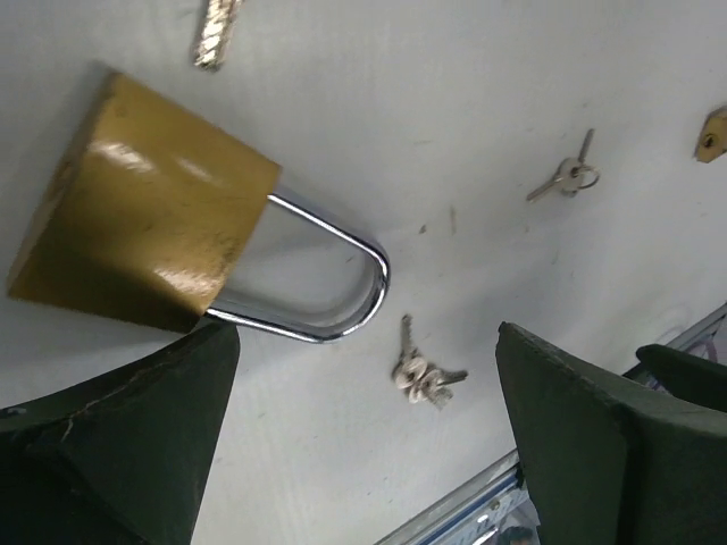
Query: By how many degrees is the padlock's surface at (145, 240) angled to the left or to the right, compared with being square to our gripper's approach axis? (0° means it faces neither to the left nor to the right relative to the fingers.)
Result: 32° right.
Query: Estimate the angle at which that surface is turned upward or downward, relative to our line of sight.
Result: 24° down.
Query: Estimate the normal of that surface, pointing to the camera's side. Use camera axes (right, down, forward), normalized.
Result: [0.50, 0.46, -0.73]
